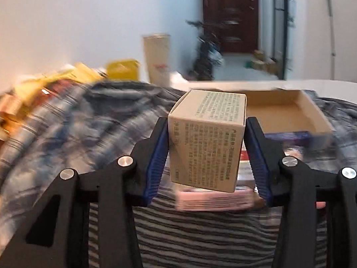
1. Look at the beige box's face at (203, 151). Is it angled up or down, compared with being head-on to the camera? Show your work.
Normal (right, down, forward): (-0.29, 0.42, -0.86)
Result: down
